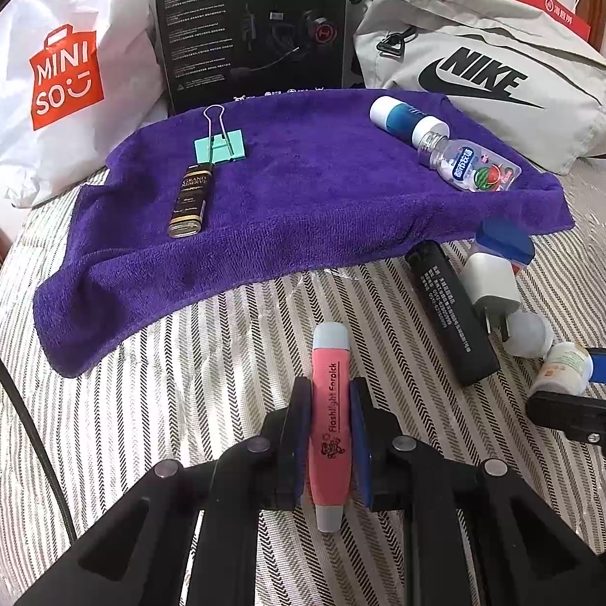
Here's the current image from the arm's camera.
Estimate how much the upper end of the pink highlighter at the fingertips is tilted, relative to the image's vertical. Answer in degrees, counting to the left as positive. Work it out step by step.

Ends: upper (x=329, y=321); lower (x=330, y=532)
Result: 0

